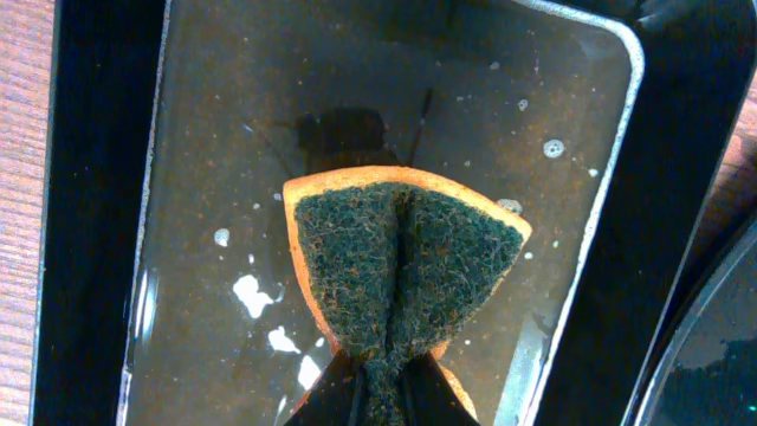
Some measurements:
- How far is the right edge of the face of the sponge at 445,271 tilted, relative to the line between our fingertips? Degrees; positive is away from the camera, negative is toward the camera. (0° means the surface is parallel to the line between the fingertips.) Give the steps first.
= Normal (right, down, forward): (0.07, -0.31, -0.95)
Line between the fingertips: (1.00, 0.01, -0.01)
Result: 4
